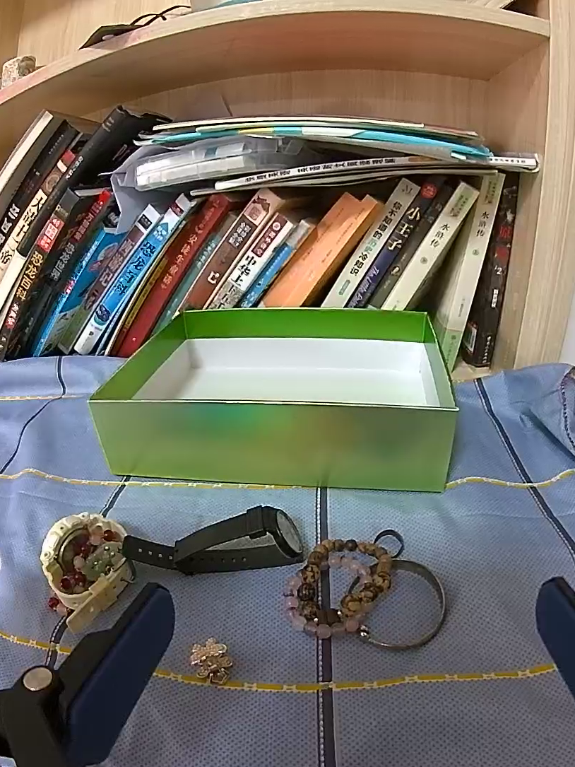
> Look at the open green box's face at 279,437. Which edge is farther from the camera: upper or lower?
lower
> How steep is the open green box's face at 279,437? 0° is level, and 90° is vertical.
89°
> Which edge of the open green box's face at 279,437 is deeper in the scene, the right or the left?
left
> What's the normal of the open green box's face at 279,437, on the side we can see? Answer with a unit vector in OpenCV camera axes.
(-0.17, 0.47, -0.86)
